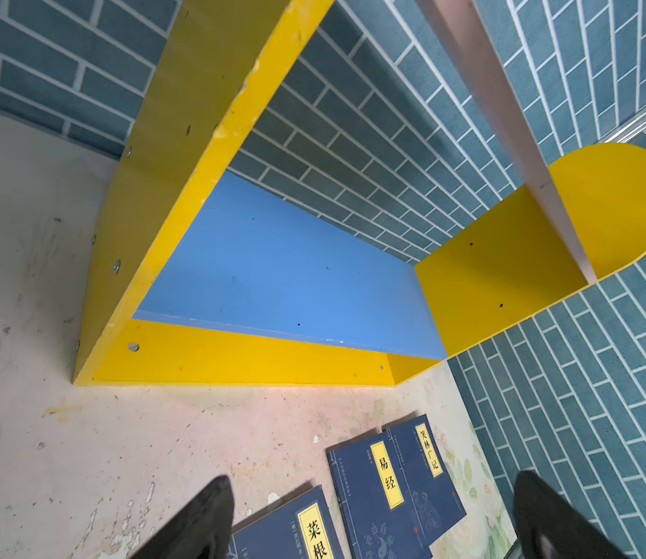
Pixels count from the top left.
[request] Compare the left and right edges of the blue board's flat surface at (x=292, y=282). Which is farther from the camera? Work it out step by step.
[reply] Normal (right, down, forward): [0.63, -0.52, -0.58]
Result: right
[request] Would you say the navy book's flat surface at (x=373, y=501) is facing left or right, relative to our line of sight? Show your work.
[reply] Normal (right, down, forward): [0.60, -0.53, -0.59]
Result: right
